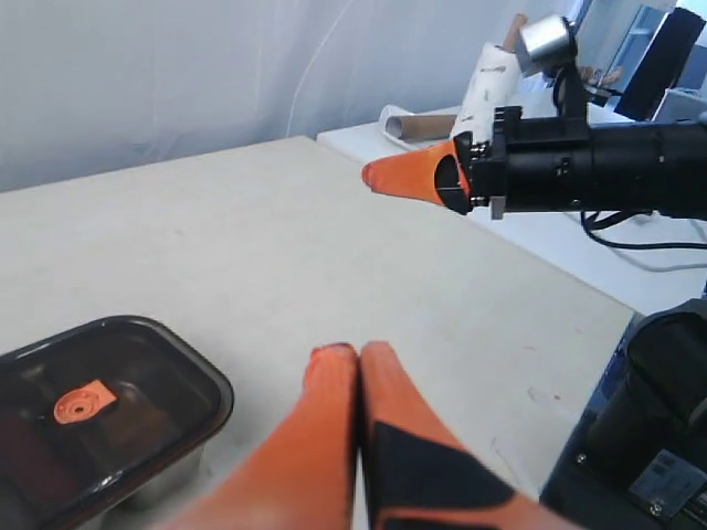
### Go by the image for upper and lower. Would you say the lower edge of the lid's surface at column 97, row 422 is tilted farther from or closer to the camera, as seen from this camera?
Closer to the camera

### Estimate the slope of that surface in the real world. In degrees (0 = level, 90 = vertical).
1°

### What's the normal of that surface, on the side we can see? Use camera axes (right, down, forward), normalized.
x=0.22, y=-0.81, z=-0.54

